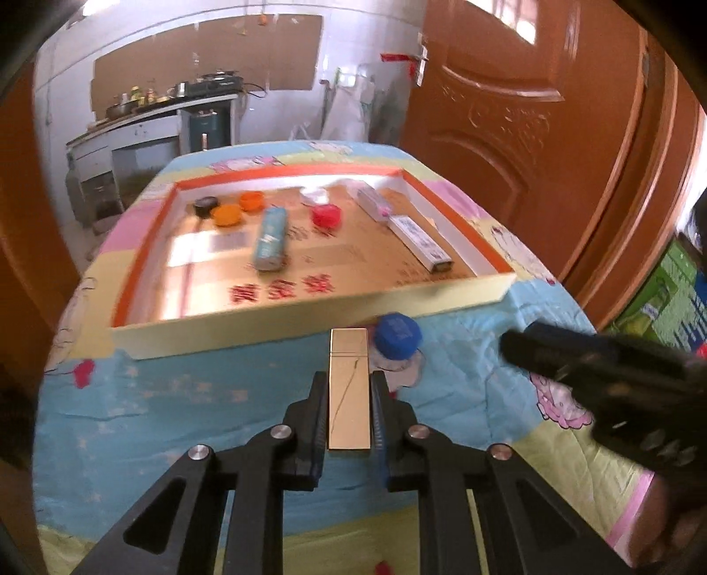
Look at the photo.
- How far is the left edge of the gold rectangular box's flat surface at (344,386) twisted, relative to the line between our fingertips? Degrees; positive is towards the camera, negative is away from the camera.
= -1
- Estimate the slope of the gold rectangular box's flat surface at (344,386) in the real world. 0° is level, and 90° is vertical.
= 9 degrees
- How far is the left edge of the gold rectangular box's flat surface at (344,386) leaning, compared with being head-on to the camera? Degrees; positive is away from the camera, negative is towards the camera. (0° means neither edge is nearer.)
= 2
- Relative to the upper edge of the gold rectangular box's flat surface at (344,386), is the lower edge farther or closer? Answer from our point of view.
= closer
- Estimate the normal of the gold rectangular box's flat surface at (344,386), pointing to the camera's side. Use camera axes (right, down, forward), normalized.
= (0.00, -0.68, -0.73)
